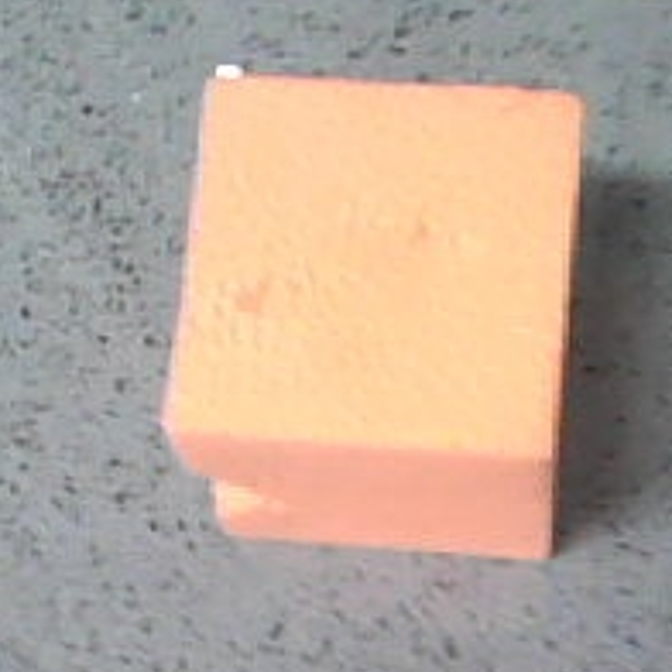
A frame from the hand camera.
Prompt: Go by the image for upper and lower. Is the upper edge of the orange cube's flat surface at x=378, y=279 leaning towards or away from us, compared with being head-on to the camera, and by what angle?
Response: 25 degrees away from us

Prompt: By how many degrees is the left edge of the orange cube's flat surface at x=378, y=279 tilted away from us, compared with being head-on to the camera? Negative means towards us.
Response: 5

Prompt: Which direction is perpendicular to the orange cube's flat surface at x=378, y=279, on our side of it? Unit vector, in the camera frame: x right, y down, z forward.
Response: x=-0.10, y=-0.39, z=-0.91

